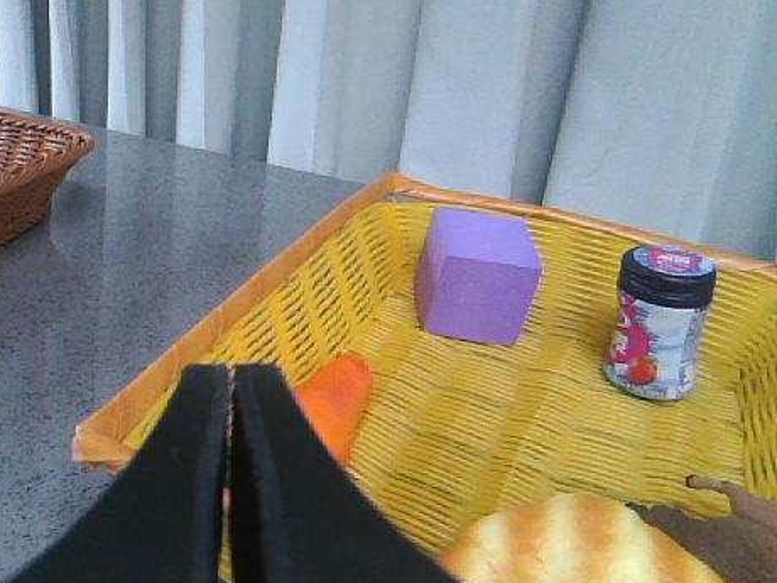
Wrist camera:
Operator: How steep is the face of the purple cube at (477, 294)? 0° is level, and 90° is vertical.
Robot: 85°
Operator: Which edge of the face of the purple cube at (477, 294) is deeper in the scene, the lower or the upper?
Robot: the lower edge
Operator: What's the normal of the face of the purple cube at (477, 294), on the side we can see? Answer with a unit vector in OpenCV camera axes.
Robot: (0.01, 0.54, -0.84)
